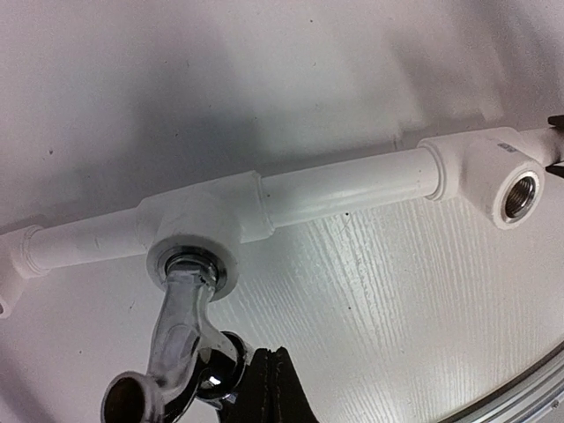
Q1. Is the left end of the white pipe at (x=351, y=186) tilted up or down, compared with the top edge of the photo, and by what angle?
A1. Down by 13 deg.

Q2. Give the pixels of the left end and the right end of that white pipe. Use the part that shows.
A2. (x=265, y=205) and (x=437, y=167)

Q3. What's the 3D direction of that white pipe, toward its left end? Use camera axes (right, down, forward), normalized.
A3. [-0.98, 0.22, 0.04]

